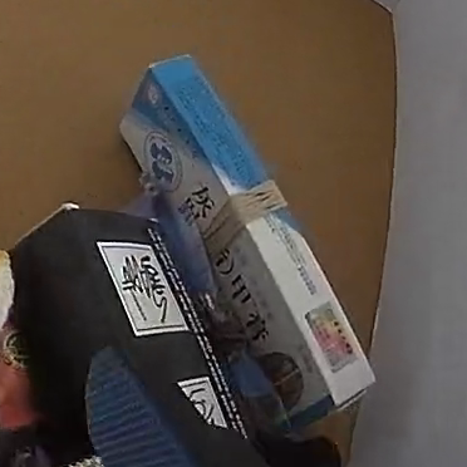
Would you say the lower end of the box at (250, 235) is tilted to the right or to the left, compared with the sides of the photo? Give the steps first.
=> Ends: lower (337, 410); upper (149, 67)
Result: right
